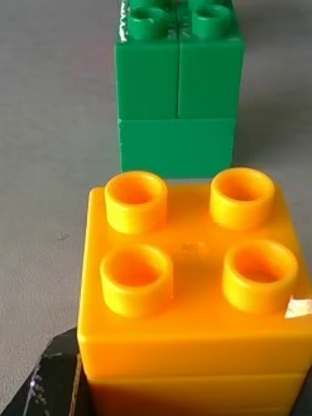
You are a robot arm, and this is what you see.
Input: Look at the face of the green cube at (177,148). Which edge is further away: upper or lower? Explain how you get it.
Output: Normal (right, down, forward): (0.03, 0.55, -0.83)
Result: The lower edge.
